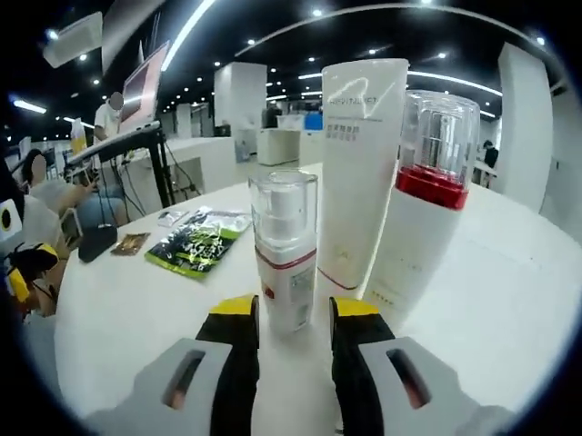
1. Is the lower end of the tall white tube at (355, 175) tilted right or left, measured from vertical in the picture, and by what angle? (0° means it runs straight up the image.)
6° left
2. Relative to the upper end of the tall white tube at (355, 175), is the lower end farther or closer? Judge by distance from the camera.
farther
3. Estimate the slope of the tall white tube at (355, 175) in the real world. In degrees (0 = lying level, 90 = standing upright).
87°
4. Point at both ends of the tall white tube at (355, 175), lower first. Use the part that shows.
(332, 298) and (360, 51)
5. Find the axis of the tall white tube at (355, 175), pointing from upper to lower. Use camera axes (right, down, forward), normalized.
x=-0.02, y=0.90, z=0.44
